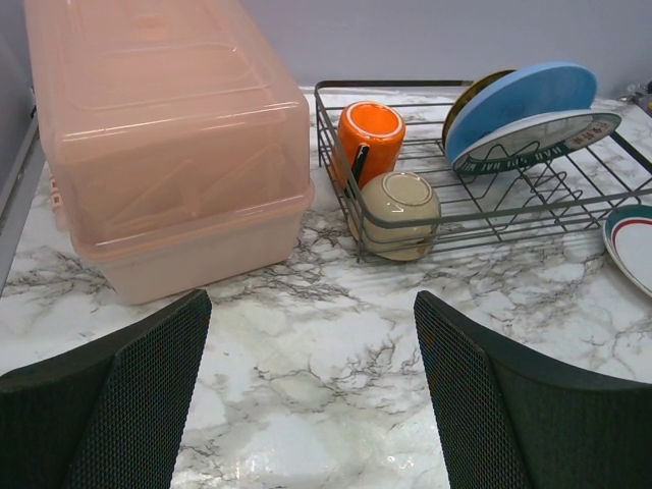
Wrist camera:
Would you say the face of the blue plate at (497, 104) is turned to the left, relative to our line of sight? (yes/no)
no
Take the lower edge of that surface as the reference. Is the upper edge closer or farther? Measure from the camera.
closer
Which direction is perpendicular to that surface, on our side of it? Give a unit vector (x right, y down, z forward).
[0.23, 0.81, -0.54]
